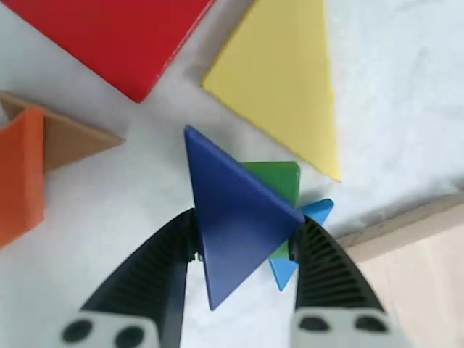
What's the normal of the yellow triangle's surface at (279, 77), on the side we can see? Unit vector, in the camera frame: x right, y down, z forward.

x=0.10, y=0.32, z=-0.94

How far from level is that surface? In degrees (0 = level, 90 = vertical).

3°

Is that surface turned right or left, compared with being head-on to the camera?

right

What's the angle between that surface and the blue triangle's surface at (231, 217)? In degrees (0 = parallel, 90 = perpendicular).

9°

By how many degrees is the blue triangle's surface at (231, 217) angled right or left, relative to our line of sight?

left by 2°

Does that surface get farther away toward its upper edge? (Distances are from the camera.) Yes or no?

no

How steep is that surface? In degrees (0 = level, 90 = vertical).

8°

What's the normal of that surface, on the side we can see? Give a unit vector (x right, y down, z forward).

x=-0.03, y=0.38, z=-0.92

